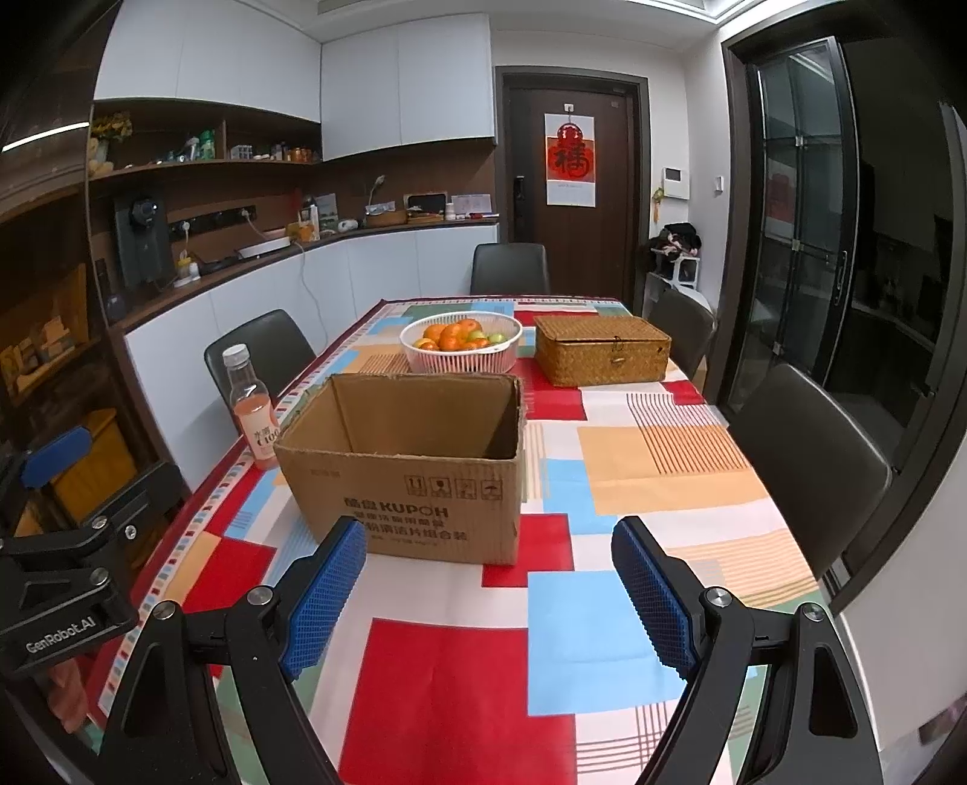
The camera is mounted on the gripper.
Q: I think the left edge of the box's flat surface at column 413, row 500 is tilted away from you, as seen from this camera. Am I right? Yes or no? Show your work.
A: Normal (right, down, forward): [-0.11, 0.51, -0.85]
Result: yes
